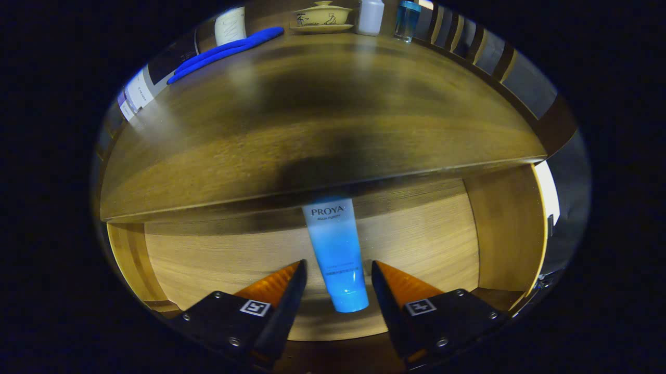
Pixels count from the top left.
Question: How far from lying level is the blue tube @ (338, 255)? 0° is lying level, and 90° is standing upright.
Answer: 5 deg

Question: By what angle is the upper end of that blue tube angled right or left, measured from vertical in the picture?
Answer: left by 13 deg

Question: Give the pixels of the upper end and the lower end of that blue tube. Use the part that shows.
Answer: (326, 198) and (352, 311)

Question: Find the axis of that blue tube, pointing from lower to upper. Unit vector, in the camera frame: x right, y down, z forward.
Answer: x=-0.18, y=-0.97, z=0.18

